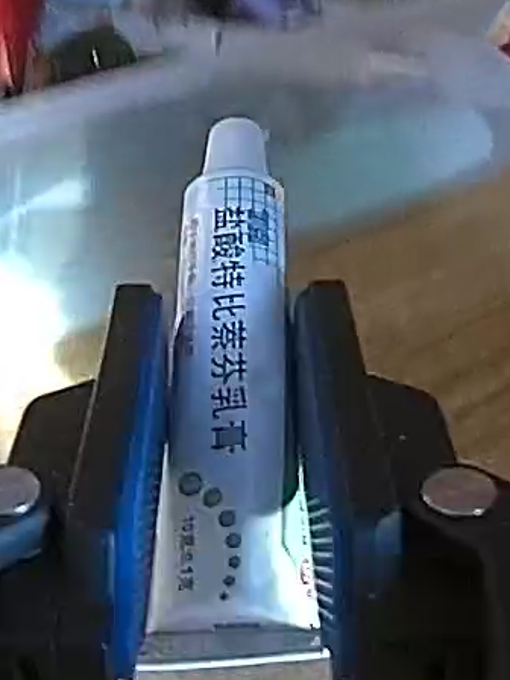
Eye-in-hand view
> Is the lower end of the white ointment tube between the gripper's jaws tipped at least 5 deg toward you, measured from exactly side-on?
Yes
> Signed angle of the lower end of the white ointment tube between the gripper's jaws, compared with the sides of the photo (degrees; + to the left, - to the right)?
0
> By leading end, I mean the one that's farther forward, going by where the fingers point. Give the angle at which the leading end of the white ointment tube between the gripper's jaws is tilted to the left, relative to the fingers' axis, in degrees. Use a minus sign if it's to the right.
0
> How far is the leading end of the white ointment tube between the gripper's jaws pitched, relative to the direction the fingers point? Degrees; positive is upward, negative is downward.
28
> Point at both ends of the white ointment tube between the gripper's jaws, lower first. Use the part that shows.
(x=228, y=665) and (x=230, y=119)
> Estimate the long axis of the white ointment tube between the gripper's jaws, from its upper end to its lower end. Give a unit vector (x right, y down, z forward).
[0.01, 0.87, -0.50]
